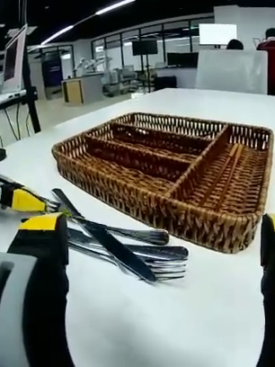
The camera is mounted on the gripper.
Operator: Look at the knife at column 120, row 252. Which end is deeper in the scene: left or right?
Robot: Left
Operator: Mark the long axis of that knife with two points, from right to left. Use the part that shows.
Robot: column 156, row 280 and column 86, row 221
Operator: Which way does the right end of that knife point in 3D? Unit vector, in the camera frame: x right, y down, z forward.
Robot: x=0.67, y=0.34, z=-0.66
